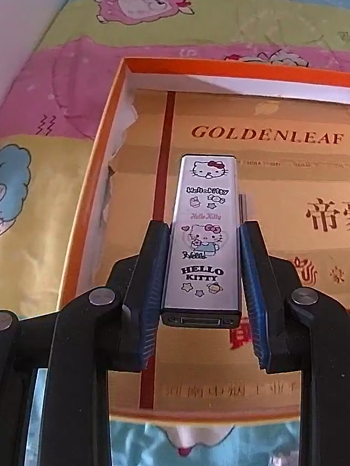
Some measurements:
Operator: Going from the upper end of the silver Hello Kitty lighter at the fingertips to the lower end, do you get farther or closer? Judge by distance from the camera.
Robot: Closer.
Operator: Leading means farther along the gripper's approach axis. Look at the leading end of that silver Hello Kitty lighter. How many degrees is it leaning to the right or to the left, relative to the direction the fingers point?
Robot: 3° right.
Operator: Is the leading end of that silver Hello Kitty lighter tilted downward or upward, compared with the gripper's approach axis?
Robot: Up.
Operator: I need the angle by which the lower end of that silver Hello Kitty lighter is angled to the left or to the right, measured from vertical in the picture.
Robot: 3° left.
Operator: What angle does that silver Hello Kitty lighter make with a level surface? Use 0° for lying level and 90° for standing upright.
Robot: 7°.
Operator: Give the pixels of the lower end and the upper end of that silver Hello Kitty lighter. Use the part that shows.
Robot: (201,329) and (208,153)
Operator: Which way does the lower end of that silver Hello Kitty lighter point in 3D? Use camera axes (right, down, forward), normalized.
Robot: x=-0.10, y=0.81, z=-0.57
